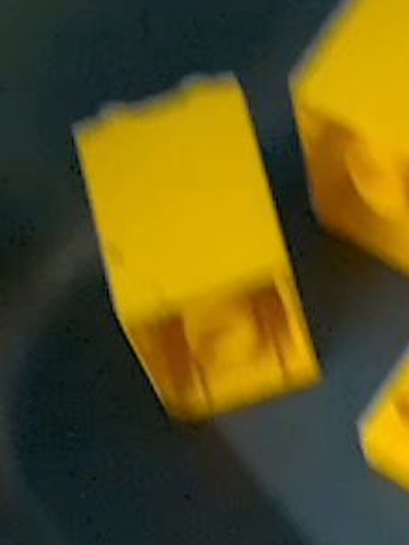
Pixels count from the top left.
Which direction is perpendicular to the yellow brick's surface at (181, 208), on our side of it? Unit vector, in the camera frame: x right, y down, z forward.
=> [-0.22, -0.55, -0.80]
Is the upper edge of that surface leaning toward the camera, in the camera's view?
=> Nope.
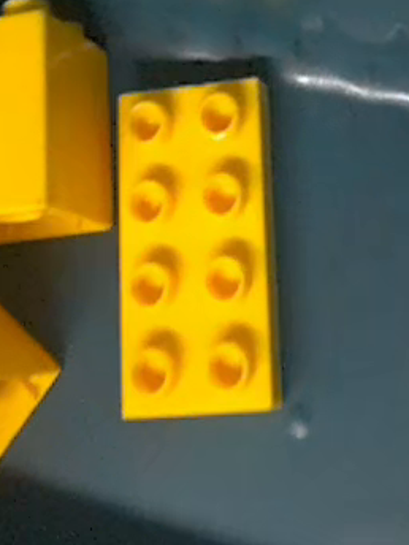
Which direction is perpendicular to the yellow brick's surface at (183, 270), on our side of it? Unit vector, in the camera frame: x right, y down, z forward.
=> [-0.28, -0.06, -0.96]
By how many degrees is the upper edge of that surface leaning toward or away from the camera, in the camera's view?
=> Away by 4°.
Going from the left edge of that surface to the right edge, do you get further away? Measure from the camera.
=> Nope.
